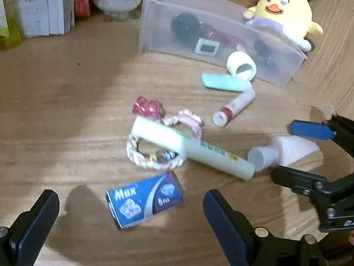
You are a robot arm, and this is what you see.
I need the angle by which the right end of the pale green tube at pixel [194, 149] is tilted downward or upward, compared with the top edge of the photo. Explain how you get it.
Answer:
Ends: right [253, 174]; left [133, 124]
Result: down by 23°
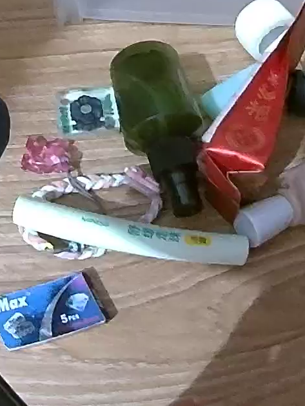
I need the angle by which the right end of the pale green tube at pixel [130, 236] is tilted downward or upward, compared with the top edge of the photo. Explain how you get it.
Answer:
Ends: right [248, 251]; left [14, 207]
Result: down by 11°
